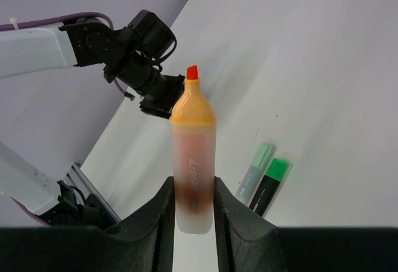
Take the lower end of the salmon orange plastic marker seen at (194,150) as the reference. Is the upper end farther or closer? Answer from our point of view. closer
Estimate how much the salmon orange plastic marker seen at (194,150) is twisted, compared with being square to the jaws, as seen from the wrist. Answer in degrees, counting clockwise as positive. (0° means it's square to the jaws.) 0
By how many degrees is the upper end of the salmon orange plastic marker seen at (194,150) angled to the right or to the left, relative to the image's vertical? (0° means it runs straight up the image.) 1 degree left
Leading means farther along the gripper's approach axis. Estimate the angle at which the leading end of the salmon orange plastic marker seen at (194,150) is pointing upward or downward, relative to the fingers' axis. 64 degrees up
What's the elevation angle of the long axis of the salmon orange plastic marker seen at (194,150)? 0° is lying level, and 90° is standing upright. 41 degrees
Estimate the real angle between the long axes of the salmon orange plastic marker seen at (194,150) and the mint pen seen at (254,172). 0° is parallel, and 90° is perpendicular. 41 degrees
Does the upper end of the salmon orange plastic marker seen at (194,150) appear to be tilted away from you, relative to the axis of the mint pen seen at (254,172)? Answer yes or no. no
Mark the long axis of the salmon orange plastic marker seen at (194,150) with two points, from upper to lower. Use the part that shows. (193,66) and (194,233)
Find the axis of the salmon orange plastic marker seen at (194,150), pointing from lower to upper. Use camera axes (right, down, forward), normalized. [0.00, -0.94, -0.35]
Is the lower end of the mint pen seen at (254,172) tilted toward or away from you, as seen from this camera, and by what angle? 7 degrees toward
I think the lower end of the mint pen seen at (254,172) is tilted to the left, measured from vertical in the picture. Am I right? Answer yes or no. yes
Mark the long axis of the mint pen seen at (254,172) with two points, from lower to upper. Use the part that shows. (239,201) and (269,144)
